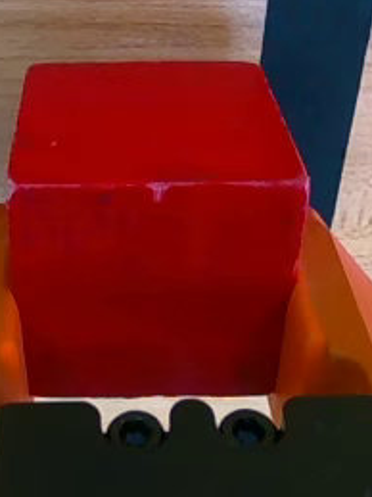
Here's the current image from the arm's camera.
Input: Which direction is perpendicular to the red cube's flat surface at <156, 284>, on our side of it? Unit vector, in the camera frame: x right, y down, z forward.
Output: (0.11, 0.61, -0.79)
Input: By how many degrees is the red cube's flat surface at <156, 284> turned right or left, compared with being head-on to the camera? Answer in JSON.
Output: {"direction": "right", "degrees": 6}
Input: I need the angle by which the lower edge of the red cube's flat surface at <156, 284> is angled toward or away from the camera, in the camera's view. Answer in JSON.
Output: {"direction": "away", "degrees": 40}
